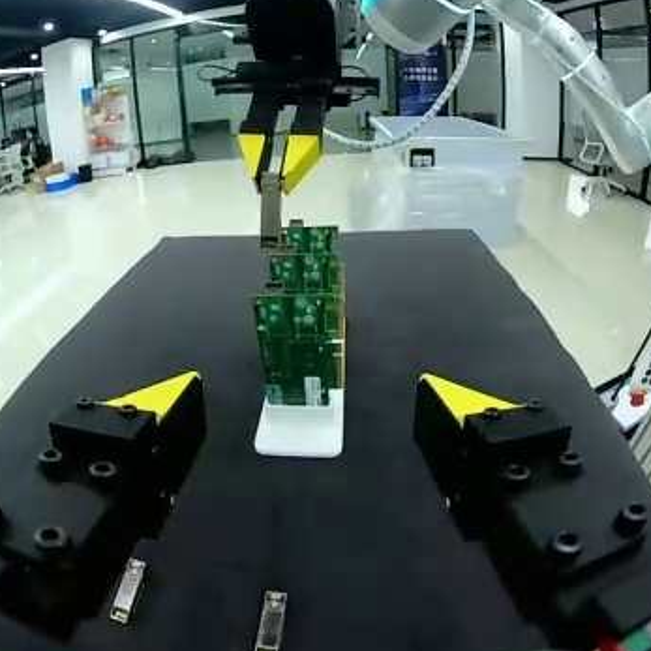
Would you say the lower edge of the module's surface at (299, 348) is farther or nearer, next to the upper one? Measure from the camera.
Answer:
farther
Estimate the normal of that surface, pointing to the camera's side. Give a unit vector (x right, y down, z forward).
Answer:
x=-0.01, y=0.54, z=-0.84
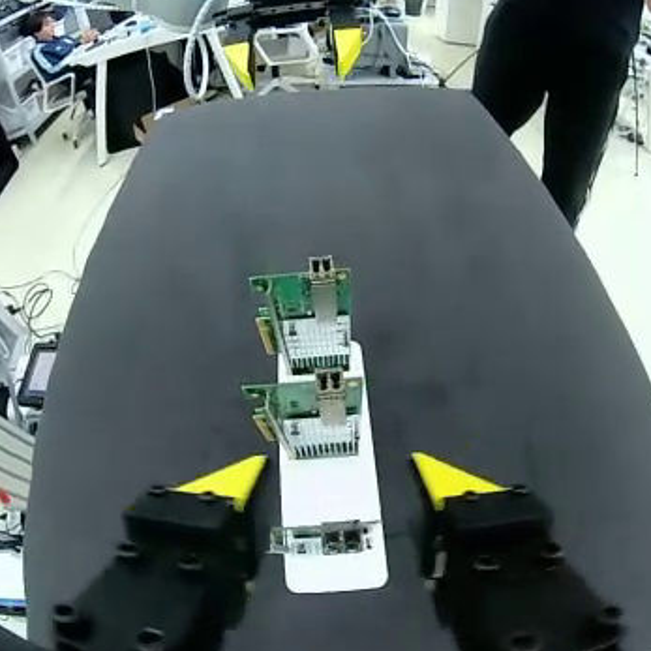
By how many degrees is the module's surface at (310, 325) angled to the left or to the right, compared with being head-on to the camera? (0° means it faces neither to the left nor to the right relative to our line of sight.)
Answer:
1° to the right
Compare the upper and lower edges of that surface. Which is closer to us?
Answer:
the upper edge
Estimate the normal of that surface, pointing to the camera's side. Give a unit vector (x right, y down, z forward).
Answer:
x=0.03, y=0.82, z=-0.57
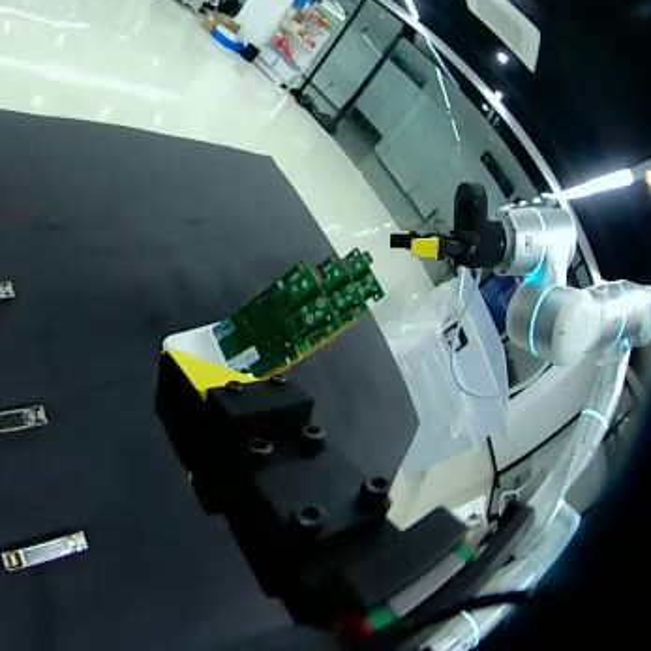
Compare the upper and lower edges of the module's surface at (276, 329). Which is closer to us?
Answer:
the upper edge
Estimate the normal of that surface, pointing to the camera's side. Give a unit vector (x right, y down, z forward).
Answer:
x=-0.34, y=0.22, z=-0.92
